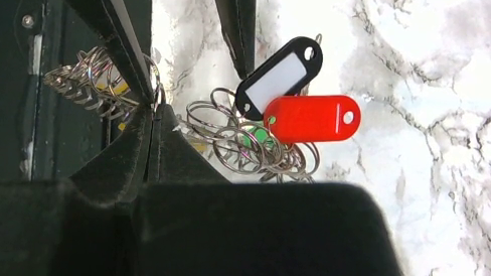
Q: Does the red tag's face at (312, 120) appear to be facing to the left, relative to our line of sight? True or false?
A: false
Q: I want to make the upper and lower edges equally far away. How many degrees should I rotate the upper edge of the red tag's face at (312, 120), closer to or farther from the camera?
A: turn it 11 degrees farther from the camera
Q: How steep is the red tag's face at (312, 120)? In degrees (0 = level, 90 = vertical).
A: 22 degrees
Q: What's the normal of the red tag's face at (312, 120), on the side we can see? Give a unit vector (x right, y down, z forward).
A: x=0.26, y=0.22, z=-0.94
